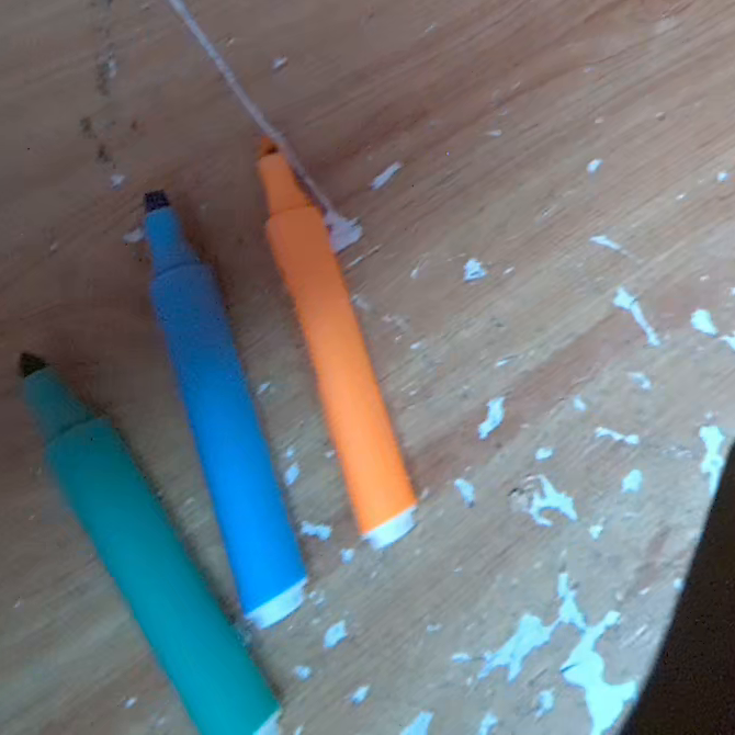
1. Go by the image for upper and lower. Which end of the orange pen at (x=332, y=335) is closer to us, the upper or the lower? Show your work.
Ends: lower (x=396, y=539); upper (x=270, y=140)
Axis, upper to lower (right, down, forward): [0.37, 0.93, -0.09]
Result: The lower end
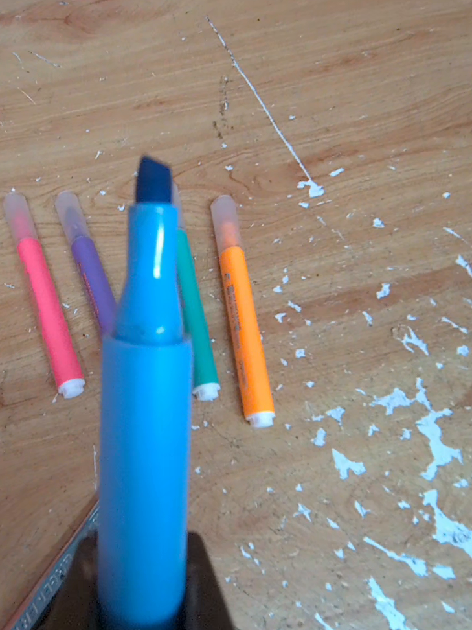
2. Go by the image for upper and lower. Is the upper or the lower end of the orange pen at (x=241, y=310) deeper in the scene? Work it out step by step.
Ends: upper (x=219, y=196); lower (x=262, y=427)
Axis, lower to upper (right, down, forward): [-0.17, -0.91, 0.37]
Result: The upper end
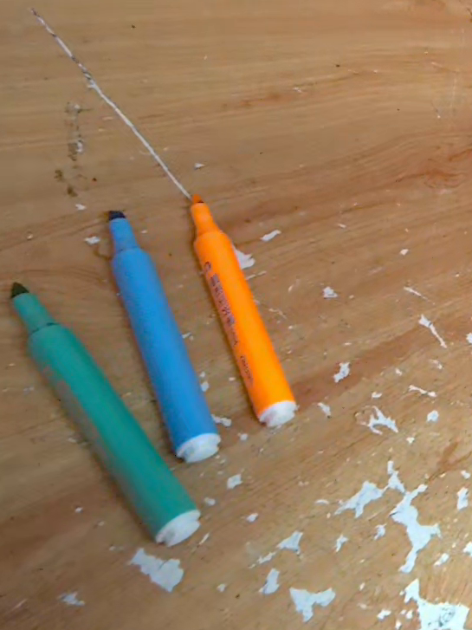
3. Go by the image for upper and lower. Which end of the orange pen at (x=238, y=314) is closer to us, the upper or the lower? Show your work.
Ends: lower (x=279, y=425); upper (x=193, y=195)
Axis, upper to lower (right, down, forward): [0.28, 0.83, -0.48]
Result: The lower end
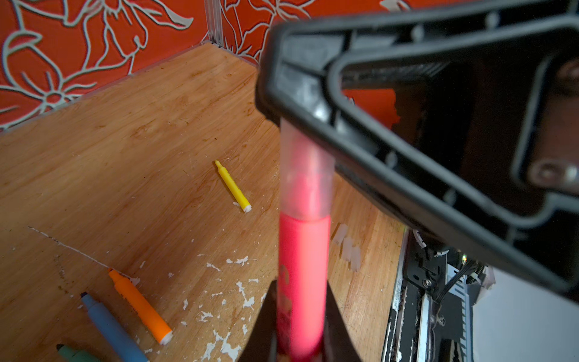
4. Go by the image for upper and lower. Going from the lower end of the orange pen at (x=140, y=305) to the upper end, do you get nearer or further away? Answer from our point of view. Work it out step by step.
Ends: upper (x=110, y=268); lower (x=169, y=341)
Axis, lower to upper (right, down, forward): [-0.79, -0.57, 0.23]
Result: Further away
